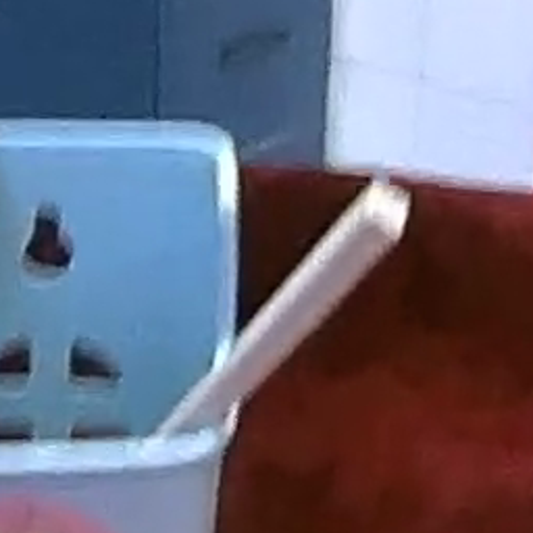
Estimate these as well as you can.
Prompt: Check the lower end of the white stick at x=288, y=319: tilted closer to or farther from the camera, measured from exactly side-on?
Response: farther

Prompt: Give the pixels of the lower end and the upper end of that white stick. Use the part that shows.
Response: x=169, y=446 and x=404, y=189

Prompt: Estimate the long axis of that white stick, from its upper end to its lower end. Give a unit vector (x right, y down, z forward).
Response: [-0.52, 0.60, 0.61]

